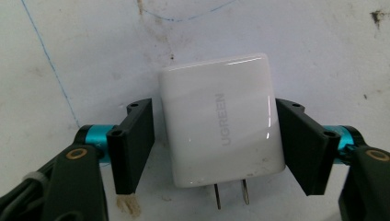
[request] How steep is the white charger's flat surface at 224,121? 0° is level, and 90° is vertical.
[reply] 1 degree
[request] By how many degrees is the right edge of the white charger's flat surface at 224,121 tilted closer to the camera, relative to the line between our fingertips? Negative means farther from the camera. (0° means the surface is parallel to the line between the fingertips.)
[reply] 0
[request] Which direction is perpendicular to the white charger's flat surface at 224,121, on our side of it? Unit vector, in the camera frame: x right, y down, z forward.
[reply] x=-0.01, y=-0.03, z=-1.00
